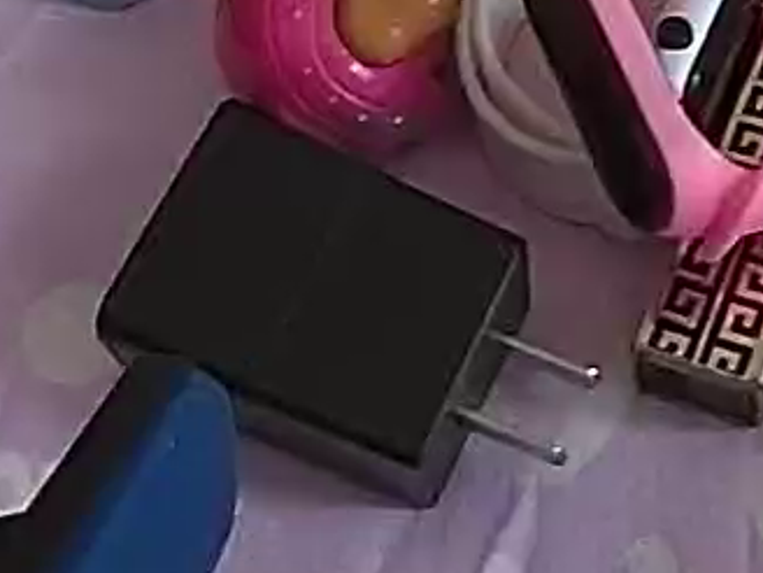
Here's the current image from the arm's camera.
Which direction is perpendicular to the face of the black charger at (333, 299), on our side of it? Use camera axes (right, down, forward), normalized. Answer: (-0.08, -0.36, -0.93)
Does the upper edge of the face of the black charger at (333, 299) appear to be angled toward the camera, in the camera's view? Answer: no
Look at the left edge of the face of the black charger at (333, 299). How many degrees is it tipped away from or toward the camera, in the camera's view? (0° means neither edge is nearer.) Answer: 7° away from the camera
